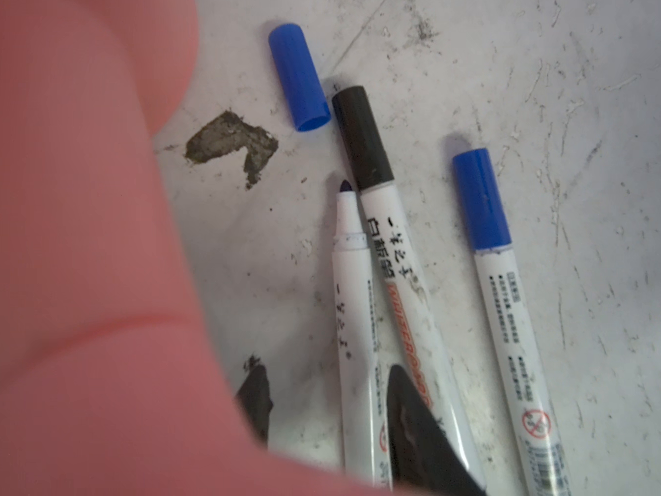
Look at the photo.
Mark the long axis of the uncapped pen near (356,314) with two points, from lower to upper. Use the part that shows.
(369,486) and (347,180)

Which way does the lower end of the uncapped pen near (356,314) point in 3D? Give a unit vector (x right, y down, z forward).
[0.08, 0.99, 0.09]

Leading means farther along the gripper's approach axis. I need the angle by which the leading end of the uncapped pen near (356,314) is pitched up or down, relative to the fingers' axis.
60 deg up

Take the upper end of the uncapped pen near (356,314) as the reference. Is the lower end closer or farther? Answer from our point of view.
farther

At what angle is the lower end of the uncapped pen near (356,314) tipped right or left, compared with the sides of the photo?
4 deg right

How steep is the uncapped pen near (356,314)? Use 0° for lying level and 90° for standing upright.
4 deg

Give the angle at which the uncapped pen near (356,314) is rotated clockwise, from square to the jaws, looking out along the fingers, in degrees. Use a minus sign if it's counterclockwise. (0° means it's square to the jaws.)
-5

